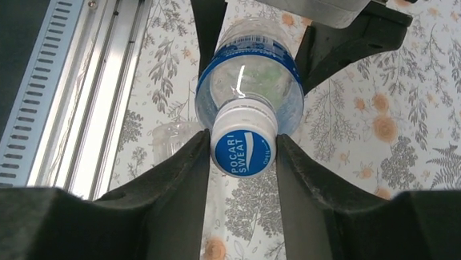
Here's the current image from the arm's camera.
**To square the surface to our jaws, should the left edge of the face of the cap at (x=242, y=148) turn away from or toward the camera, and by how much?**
turn it 3° toward the camera

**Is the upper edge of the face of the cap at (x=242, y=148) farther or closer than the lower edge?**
closer

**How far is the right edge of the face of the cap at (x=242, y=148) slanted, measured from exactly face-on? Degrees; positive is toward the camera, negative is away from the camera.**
4

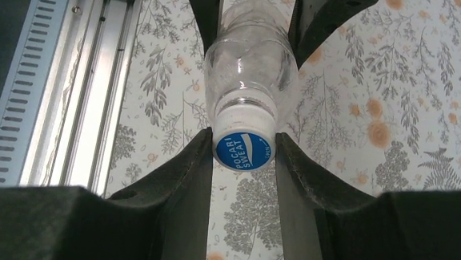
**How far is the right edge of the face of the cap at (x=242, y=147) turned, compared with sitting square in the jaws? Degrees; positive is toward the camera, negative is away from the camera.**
1

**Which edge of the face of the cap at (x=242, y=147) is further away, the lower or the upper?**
the lower edge

